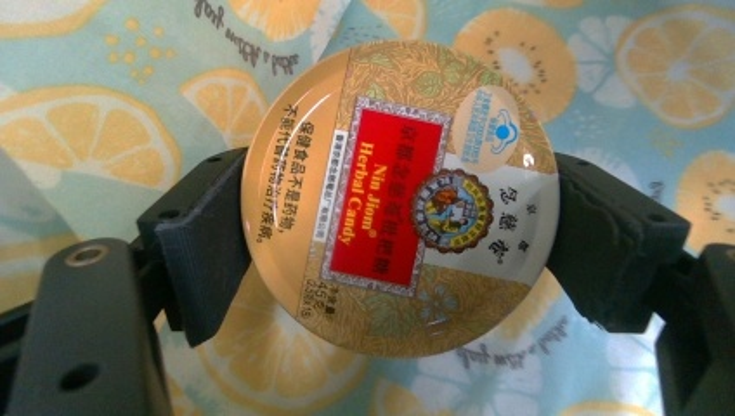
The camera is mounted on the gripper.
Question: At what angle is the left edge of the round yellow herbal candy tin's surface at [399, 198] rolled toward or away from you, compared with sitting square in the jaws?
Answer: toward by 1°

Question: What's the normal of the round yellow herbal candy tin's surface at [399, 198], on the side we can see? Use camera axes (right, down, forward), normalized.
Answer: (0.02, 0.01, -1.00)

